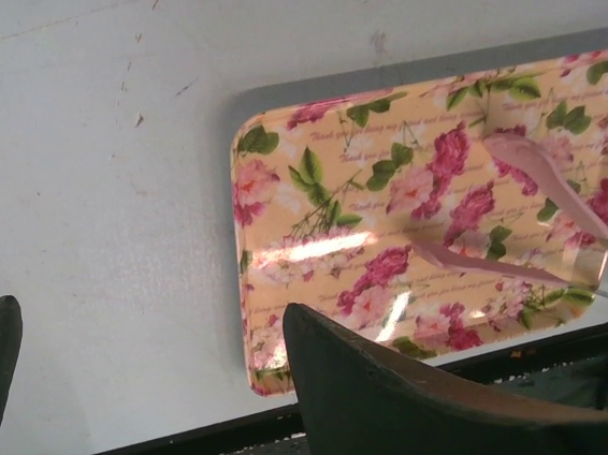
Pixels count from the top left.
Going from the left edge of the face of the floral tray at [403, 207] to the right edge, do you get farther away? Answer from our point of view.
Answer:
Yes
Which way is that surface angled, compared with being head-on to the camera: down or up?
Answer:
Down
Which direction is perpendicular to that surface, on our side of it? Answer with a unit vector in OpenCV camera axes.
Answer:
[0.44, 0.33, -0.84]
